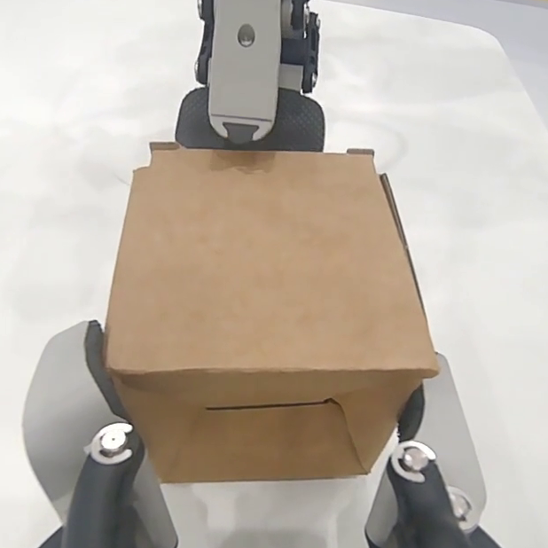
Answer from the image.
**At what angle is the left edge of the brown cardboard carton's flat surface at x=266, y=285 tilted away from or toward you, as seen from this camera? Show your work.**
Normal (right, down, forward): [0.04, -0.70, -0.71]
Result: toward me by 2 degrees

